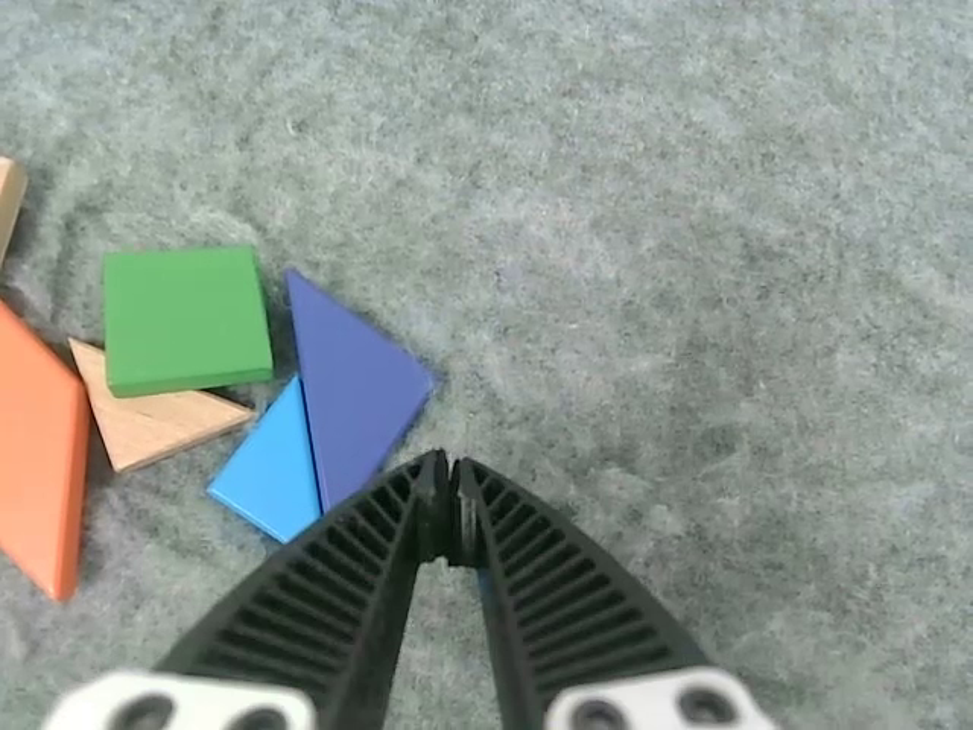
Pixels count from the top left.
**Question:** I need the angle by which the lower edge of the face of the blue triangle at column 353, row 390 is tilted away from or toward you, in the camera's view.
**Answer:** toward by 13 deg

